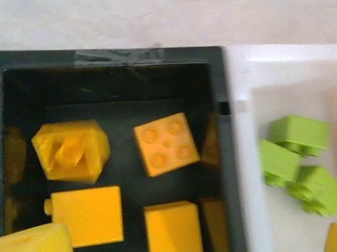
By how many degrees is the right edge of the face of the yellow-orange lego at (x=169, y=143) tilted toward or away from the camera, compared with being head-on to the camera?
7° away
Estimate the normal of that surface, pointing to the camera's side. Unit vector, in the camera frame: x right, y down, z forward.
(0.12, -0.15, -0.98)
